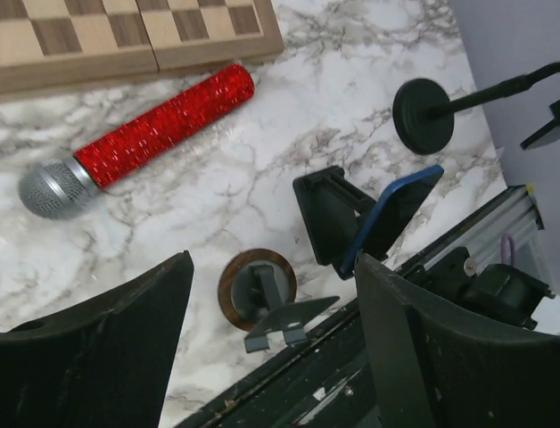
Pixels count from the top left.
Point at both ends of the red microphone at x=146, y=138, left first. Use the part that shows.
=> x=28, y=209 and x=250, y=76
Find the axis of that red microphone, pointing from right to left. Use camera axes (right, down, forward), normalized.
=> [-0.69, 0.59, -0.41]
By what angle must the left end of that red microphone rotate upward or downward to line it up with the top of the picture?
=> turn it up by 31 degrees
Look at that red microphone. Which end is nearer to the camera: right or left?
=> left
